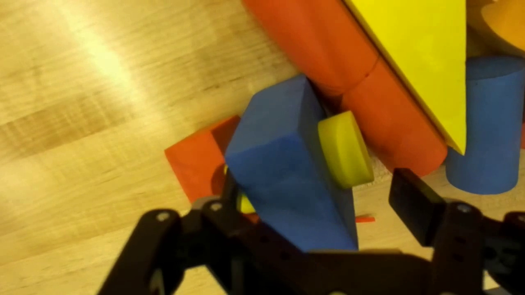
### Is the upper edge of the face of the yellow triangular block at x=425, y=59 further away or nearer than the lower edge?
Nearer

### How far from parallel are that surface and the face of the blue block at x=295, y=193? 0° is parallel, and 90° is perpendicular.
8 degrees

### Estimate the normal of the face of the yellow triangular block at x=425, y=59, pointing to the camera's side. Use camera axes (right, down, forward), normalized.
[-0.05, 0.44, -0.90]

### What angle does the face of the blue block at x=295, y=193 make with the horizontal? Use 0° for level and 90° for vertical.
10 degrees

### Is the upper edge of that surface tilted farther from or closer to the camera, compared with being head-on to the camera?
Closer

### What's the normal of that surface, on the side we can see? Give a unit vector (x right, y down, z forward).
[-0.16, 0.50, -0.85]

